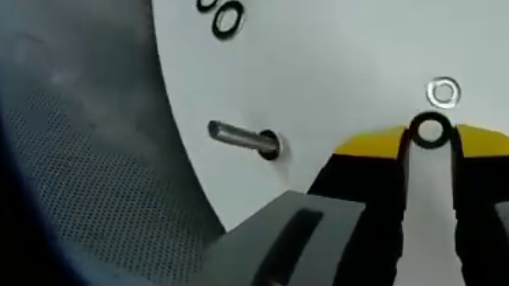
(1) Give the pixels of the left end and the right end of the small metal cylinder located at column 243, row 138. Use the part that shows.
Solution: column 208, row 127 and column 280, row 148
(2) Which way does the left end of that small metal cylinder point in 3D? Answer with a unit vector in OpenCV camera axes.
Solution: [-0.56, -0.12, -0.82]
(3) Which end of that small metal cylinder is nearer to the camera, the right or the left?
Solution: The left end
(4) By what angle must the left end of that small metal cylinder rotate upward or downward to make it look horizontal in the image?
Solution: Turn it downward by 16°
